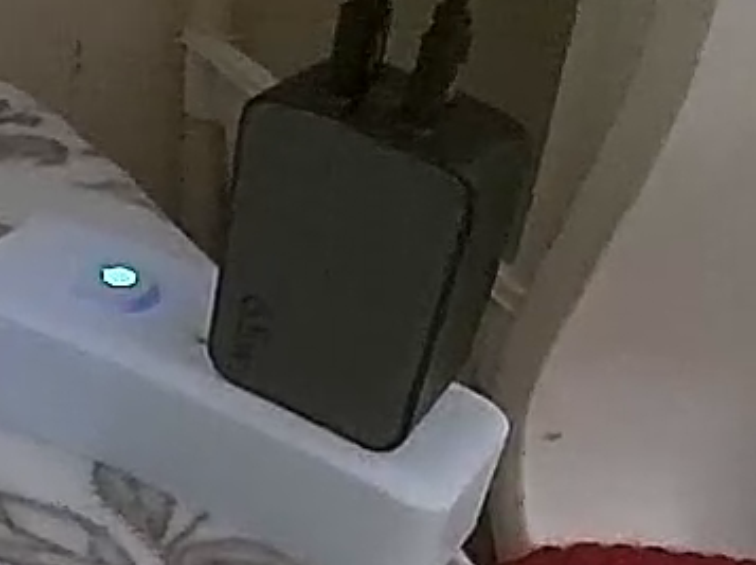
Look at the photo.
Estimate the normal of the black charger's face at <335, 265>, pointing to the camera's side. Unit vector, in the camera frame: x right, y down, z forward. (-0.34, 0.42, -0.84)
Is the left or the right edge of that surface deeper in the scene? the left edge
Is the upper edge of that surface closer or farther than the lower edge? closer
